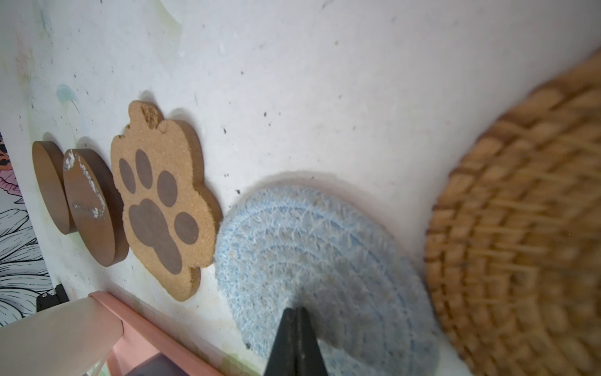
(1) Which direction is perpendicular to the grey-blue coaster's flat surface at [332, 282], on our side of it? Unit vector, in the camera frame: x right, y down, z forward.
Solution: (-0.46, 0.19, -0.87)
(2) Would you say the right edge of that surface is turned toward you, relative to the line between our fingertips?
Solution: yes
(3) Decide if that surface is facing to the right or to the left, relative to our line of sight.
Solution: left
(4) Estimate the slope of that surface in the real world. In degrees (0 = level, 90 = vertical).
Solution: 2 degrees
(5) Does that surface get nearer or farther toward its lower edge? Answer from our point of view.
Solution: farther
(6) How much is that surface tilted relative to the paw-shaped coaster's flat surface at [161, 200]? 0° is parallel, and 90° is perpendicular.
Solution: 2 degrees
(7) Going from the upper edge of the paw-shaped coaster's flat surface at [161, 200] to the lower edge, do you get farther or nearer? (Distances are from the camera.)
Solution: farther
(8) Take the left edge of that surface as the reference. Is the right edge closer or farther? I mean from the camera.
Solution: closer
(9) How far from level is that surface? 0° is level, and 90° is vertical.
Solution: 1 degree
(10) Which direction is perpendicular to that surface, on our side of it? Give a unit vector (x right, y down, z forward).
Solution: (-0.49, 0.19, -0.85)
